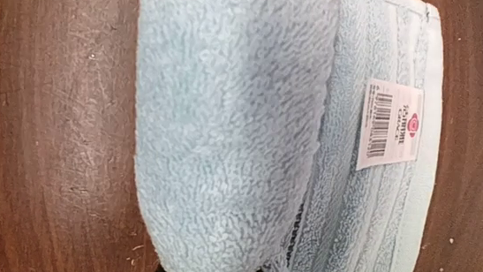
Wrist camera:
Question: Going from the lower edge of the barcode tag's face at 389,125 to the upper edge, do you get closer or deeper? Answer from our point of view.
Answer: Closer

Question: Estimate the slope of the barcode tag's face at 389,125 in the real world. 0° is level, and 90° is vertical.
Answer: 5°

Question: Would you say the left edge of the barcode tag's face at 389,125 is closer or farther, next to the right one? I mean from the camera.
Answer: Closer

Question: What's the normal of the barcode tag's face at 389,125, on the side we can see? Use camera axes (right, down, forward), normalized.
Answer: [0.25, 0.20, -0.95]

